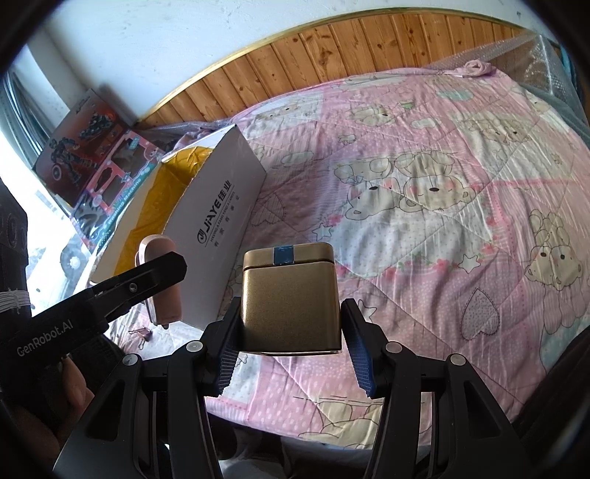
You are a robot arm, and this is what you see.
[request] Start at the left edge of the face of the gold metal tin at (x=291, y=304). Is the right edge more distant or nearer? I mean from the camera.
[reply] nearer
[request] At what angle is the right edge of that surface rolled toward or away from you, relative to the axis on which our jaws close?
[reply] 12 deg toward
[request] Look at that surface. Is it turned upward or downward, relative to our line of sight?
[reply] up
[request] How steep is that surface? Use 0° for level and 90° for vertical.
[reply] 13 deg
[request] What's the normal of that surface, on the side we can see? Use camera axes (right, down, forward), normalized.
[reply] (-0.20, -0.47, -0.86)
